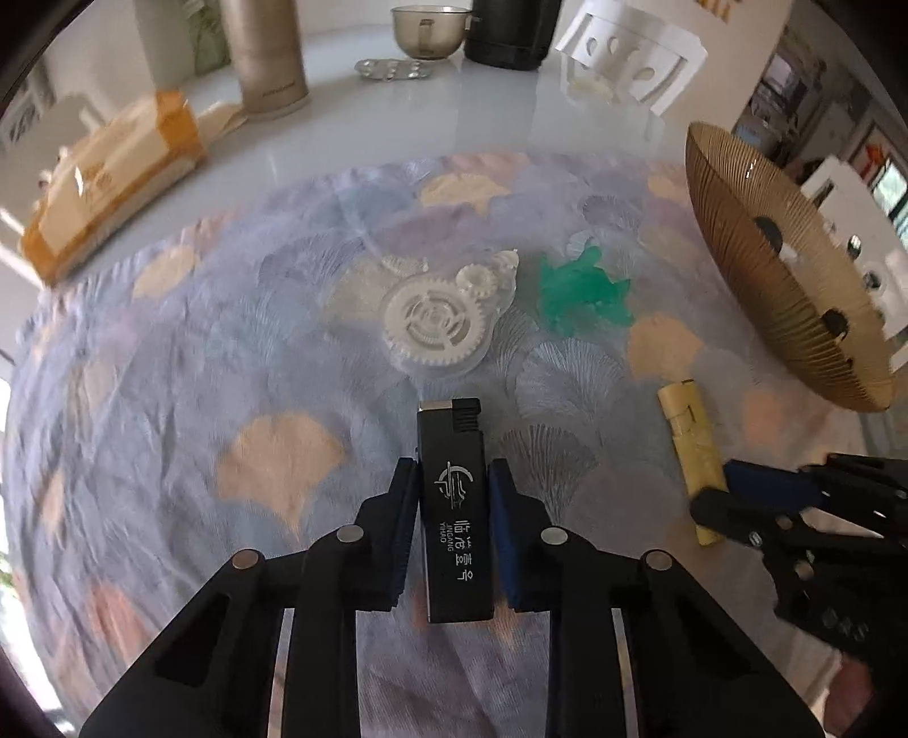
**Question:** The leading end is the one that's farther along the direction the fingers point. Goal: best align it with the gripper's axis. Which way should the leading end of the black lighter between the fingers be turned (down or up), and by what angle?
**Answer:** Turn it down by 51 deg

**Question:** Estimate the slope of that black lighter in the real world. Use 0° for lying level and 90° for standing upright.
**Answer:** 1 deg

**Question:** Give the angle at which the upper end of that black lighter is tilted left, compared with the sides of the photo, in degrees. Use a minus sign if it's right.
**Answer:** 3

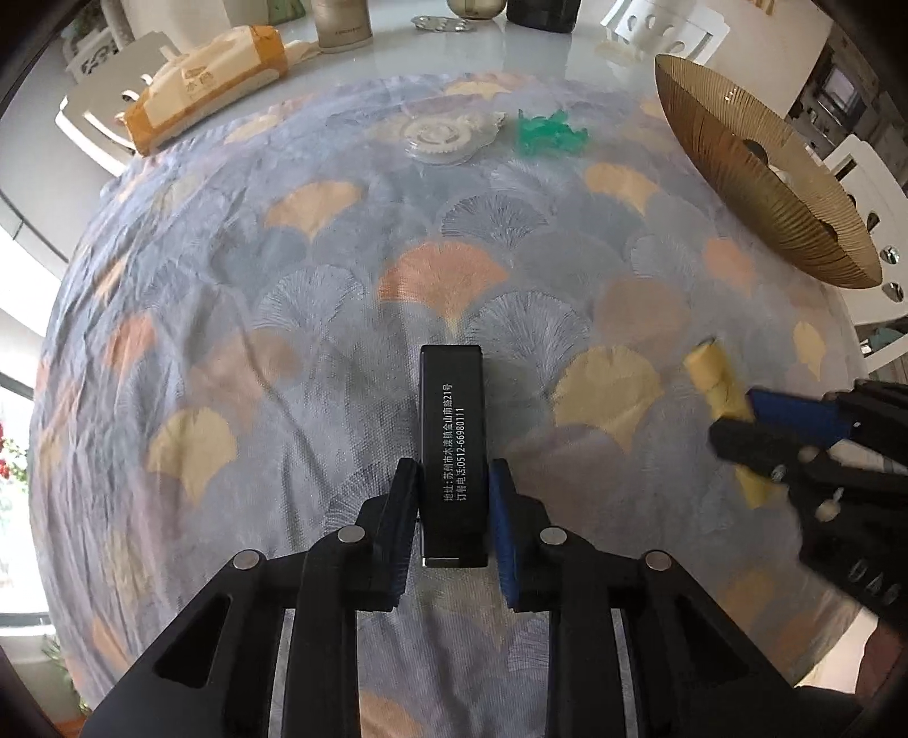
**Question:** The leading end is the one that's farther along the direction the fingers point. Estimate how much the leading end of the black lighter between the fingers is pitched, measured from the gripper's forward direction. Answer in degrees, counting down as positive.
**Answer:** -58

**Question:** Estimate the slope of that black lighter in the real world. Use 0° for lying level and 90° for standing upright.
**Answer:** 1 deg

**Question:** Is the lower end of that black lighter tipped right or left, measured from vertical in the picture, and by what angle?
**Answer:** Right by 1 deg

